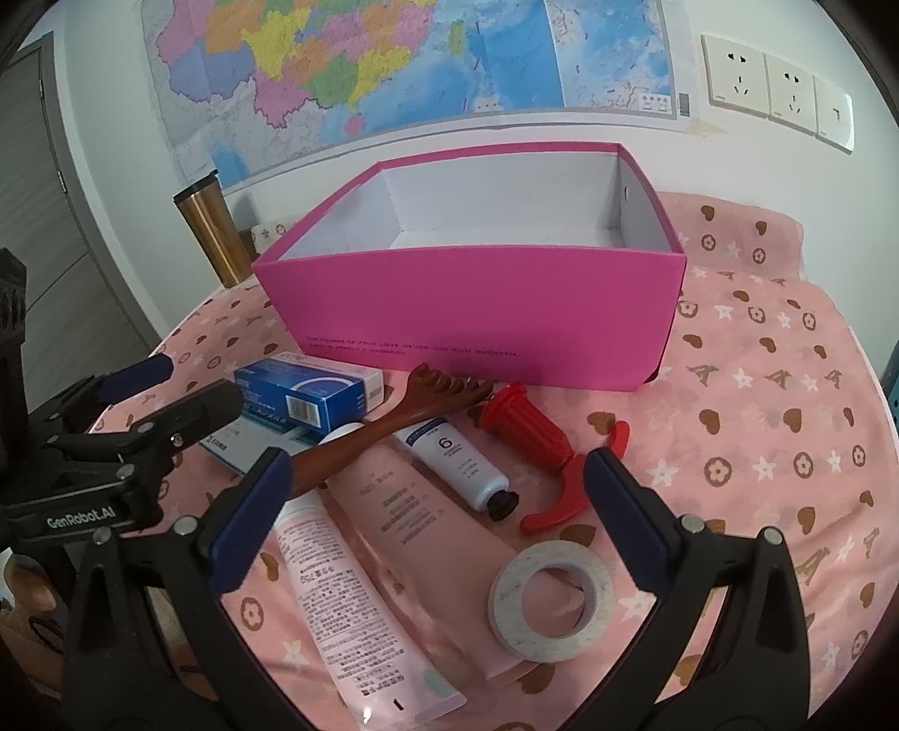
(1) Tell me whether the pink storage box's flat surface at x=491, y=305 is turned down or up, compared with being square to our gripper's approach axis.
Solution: down
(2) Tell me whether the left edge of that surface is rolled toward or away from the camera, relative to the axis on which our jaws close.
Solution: away
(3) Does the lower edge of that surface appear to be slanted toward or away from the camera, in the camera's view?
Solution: away
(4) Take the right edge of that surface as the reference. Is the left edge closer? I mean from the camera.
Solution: no
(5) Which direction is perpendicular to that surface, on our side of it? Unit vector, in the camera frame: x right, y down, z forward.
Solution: (-0.30, 0.74, -0.60)
